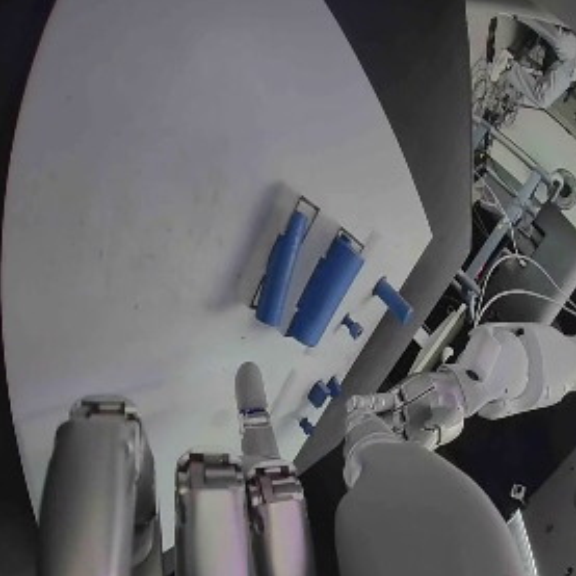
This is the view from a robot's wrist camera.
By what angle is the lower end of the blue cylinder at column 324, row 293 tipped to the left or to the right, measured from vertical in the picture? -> 28° to the left
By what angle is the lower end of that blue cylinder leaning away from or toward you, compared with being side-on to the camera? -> 12° away from me
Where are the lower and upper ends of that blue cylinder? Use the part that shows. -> column 298, row 343 and column 352, row 242
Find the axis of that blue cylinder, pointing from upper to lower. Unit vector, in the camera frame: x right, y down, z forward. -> x=-0.49, y=0.83, z=0.25
